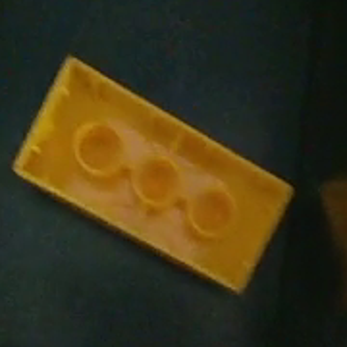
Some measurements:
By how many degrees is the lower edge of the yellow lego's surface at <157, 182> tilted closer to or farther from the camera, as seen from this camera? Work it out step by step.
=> Normal (right, down, forward): x=0.03, y=-0.10, z=-0.99
Result: 5 degrees closer.
